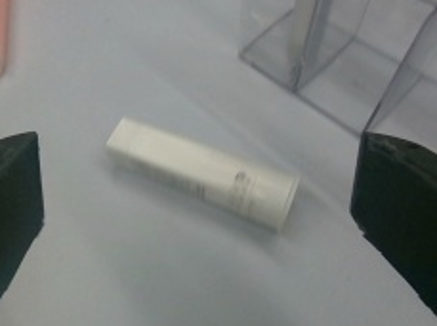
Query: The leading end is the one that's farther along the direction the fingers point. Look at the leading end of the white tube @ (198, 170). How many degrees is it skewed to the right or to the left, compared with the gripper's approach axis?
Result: left by 62 deg
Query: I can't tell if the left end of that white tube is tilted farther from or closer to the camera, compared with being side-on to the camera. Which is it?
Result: farther
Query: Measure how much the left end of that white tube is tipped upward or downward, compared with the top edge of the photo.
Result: up by 23 deg
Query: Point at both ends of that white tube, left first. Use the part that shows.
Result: (111, 133) and (290, 208)
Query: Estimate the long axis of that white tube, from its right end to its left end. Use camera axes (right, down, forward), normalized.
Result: [-0.90, -0.36, 0.23]
